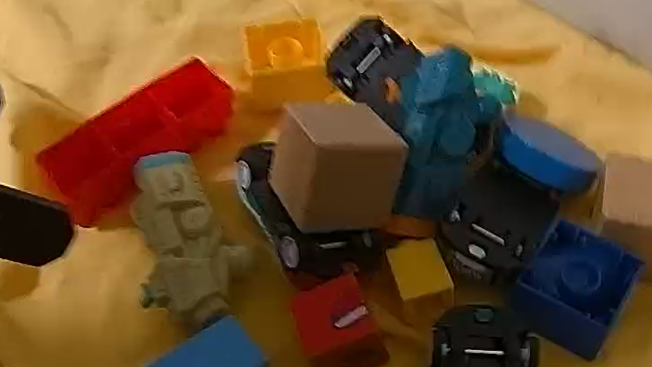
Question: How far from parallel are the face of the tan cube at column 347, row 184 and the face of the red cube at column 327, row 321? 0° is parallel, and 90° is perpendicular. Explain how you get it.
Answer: Normal (right, down, forward): [0.32, 0.46, -0.83]
Other normal: [-0.23, -0.59, -0.77]
Result: 73°

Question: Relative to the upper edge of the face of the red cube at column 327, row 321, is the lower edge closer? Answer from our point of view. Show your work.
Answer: Normal (right, down, forward): [-0.23, -0.59, -0.77]
Result: yes

